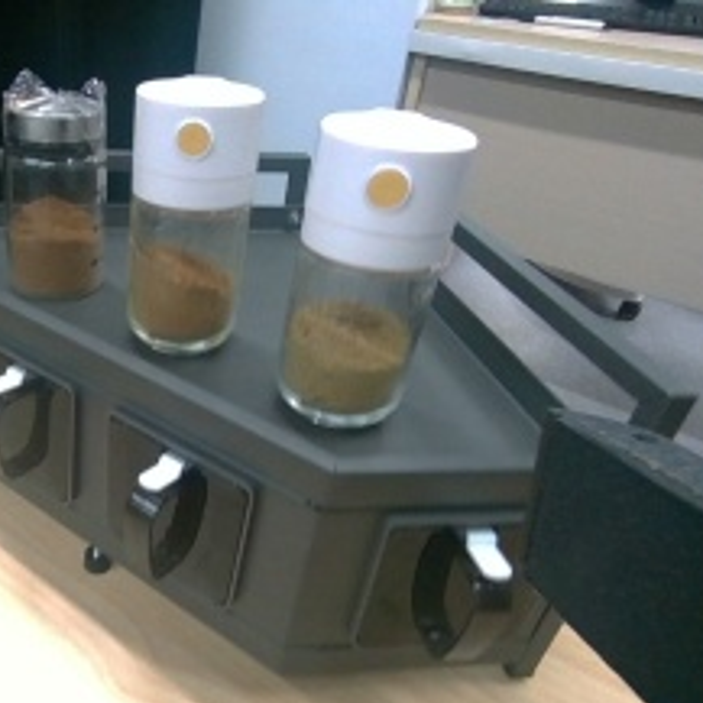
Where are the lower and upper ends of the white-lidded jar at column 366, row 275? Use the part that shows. column 330, row 427 and column 403, row 110
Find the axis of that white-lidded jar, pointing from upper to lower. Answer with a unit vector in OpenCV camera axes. [-0.19, 0.86, 0.48]
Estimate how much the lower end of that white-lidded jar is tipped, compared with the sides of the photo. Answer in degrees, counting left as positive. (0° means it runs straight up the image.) 13
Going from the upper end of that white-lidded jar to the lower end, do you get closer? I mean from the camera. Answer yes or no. no
